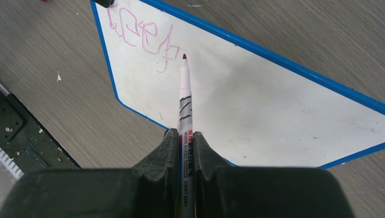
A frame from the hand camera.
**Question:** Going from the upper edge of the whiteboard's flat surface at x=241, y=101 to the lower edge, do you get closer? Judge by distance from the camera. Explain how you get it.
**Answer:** Normal (right, down, forward): (-0.43, 0.73, -0.54)
Result: no

